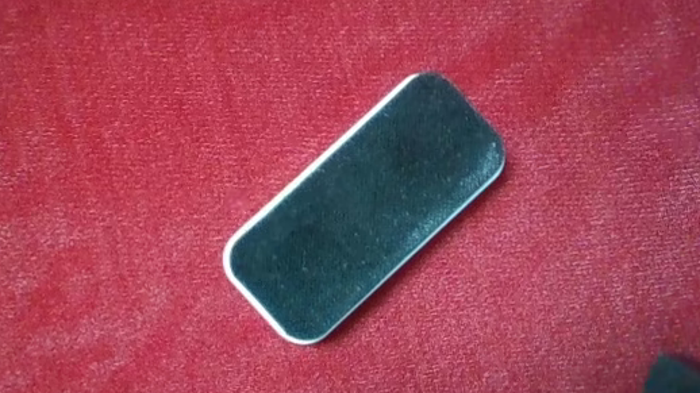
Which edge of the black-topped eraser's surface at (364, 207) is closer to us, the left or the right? Left
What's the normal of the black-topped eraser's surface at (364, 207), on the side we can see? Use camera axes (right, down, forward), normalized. x=0.13, y=-0.08, z=-0.99
